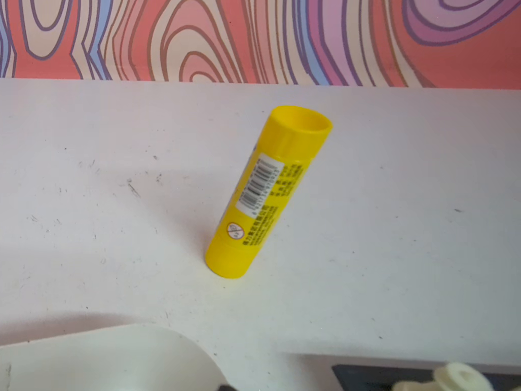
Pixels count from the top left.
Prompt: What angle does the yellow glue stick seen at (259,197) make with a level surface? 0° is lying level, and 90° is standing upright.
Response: 89°

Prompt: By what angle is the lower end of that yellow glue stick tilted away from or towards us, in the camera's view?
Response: 33° away

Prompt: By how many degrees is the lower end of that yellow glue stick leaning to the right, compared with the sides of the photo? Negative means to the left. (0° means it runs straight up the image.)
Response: -27

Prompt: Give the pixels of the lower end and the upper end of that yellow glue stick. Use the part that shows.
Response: (220,275) and (304,108)

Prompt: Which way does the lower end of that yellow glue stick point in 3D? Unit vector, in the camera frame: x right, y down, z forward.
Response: (-0.35, 0.78, 0.52)

